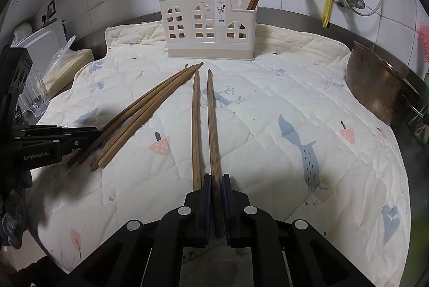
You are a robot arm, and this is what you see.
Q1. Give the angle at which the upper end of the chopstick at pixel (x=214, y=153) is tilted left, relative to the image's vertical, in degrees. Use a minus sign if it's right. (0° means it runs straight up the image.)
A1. 4

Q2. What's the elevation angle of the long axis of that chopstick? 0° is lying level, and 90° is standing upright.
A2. 1 deg

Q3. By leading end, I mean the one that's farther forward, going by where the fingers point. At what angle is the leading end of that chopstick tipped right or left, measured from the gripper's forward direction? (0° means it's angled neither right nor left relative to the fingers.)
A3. left by 3 deg

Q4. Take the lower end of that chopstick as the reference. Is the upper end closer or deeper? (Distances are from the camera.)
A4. deeper

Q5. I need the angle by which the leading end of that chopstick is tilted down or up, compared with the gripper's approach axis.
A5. up by 33 deg

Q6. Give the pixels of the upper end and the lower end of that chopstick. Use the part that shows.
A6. (x=209, y=69) and (x=219, y=237)

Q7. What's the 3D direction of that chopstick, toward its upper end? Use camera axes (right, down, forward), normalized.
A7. x=-0.05, y=-0.76, z=0.65

